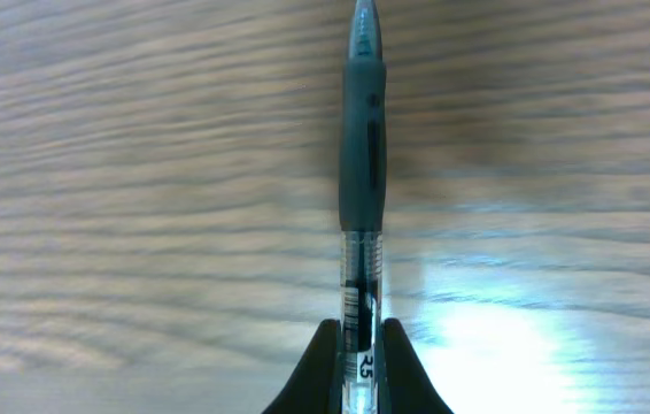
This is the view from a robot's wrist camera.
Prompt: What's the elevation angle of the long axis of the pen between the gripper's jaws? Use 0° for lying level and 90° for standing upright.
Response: 10°

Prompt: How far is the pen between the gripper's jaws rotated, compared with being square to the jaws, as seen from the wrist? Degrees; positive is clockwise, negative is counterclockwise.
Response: 1

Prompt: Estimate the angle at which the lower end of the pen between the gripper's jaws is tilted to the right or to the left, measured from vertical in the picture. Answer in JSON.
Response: {"direction": "left", "degrees": 1}

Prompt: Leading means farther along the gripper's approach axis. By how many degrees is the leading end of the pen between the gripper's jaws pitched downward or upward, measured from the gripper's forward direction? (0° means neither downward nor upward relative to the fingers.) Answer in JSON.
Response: {"direction": "up", "degrees": 63}

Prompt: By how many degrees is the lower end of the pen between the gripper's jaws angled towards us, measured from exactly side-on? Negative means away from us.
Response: 1

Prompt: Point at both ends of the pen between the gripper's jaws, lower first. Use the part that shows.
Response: (357,413) and (367,0)

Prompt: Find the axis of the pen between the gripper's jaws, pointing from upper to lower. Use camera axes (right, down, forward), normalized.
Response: (-0.03, 1.00, -0.01)

